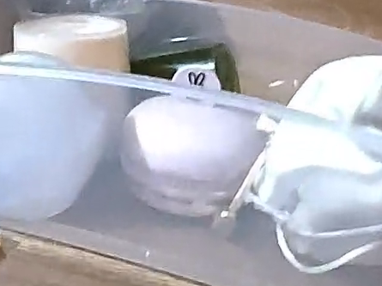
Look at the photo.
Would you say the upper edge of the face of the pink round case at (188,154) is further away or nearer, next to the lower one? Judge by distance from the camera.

nearer

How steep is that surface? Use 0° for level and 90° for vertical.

84 degrees

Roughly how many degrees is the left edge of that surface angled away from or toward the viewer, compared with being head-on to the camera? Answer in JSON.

{"direction": "away", "degrees": 16}

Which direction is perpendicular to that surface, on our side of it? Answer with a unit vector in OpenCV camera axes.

(-0.23, 0.47, -0.85)

